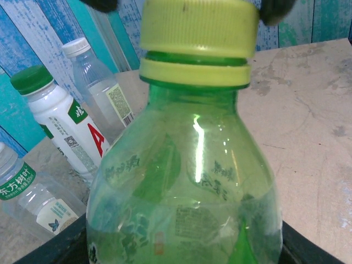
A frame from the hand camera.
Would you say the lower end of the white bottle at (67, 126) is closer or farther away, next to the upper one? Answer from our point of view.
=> Farther away
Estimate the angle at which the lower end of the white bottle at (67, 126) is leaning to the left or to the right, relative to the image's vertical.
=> Right by 36 degrees
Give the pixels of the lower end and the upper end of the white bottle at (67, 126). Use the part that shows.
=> (103, 174) and (26, 69)
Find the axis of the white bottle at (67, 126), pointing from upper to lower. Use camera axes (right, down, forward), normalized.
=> (0.35, 0.80, 0.49)
